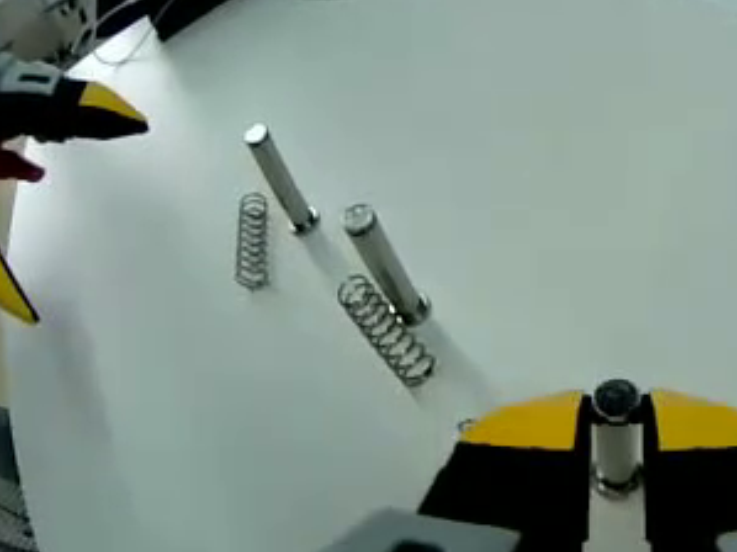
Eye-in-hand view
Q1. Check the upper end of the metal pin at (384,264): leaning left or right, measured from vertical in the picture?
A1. Left

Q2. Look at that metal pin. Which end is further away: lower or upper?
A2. Lower

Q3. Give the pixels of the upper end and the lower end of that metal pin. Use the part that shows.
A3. (351,206) and (419,322)

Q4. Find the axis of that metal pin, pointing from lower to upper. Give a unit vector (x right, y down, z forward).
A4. (-0.37, -0.57, -0.73)

